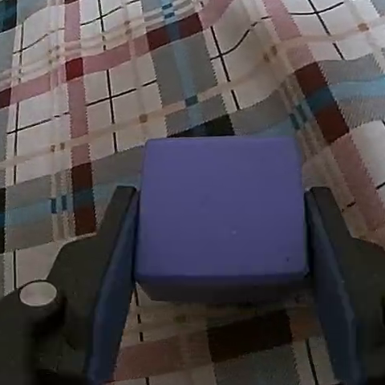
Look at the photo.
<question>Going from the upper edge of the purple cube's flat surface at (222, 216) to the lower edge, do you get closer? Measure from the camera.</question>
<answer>Yep</answer>
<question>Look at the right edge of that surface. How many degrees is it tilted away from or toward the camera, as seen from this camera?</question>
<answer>1 degree toward</answer>
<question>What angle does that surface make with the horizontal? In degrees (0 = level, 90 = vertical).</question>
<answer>16 degrees</answer>
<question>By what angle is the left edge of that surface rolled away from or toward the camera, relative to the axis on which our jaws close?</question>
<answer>2 degrees away</answer>
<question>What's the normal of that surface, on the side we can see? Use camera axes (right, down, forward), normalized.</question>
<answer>(-0.07, -0.44, -0.90)</answer>
